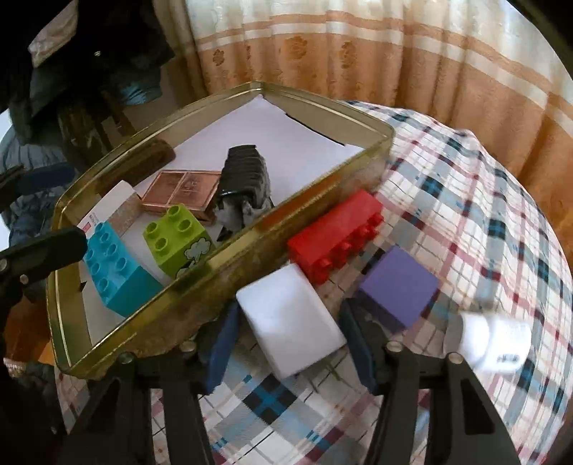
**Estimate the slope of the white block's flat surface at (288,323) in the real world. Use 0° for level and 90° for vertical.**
1°

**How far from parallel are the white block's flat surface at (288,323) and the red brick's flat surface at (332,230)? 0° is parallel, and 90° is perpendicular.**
1°

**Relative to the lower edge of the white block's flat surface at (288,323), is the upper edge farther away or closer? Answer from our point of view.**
farther away

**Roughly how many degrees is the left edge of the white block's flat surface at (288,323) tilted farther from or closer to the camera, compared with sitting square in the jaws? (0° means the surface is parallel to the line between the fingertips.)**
5° farther

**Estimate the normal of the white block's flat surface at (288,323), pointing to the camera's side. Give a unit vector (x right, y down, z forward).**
(-0.09, -0.56, -0.82)

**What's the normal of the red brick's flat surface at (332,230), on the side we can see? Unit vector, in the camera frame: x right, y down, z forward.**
(-0.06, -0.56, -0.83)

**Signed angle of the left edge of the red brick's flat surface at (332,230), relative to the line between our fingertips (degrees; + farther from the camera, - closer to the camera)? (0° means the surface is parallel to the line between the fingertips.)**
3

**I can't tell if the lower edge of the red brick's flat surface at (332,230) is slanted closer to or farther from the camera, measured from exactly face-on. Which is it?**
closer

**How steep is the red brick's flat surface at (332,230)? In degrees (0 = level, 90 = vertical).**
1°

